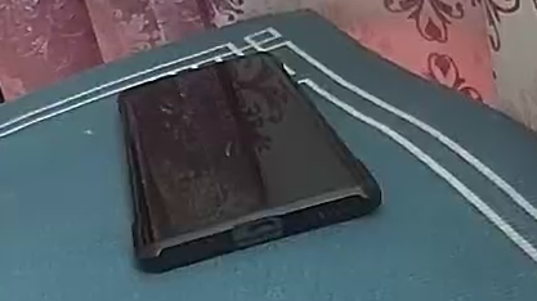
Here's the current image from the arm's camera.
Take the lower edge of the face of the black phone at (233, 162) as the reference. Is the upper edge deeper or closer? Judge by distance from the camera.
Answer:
Deeper
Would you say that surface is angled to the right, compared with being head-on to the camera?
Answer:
No
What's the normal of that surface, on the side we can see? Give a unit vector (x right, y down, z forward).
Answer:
(-0.20, -0.89, -0.41)
